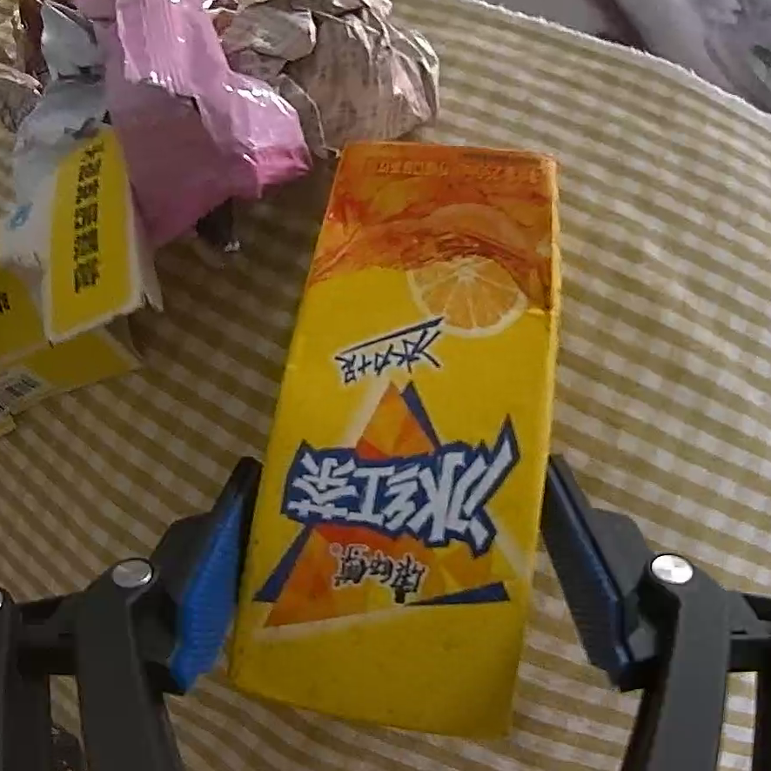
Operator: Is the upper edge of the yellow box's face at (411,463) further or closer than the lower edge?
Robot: further
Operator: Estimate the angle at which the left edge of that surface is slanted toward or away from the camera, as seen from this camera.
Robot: away from the camera by 4°
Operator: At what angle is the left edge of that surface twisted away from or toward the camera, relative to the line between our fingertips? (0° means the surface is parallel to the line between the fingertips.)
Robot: away from the camera by 5°
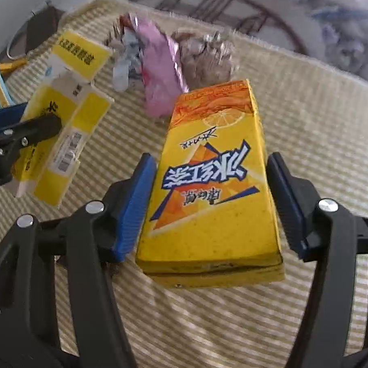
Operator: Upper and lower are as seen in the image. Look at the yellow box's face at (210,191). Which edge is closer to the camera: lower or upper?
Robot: the lower edge
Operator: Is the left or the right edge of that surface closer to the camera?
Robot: the right edge
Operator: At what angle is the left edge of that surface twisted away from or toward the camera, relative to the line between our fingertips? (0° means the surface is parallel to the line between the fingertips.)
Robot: away from the camera by 15°
